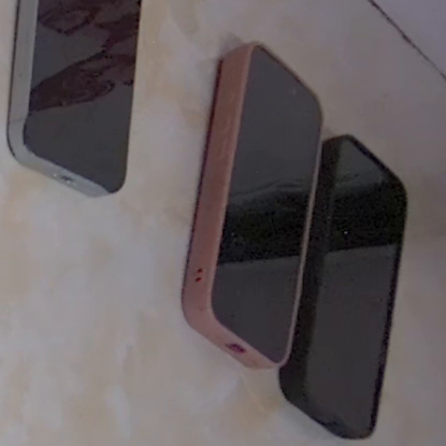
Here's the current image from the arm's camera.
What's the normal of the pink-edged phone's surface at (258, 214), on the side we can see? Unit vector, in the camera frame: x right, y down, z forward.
(0.90, -0.16, -0.39)
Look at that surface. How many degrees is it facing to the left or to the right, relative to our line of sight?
68 degrees right
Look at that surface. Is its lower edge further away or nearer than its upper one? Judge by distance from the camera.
nearer
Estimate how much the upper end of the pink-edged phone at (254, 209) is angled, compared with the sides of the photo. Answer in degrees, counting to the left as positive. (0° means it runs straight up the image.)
-7
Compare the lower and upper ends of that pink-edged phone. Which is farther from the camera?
upper
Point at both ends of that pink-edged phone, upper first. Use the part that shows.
(273, 39) and (235, 367)
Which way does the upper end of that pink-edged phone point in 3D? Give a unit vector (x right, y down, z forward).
(0.03, -0.90, 0.44)
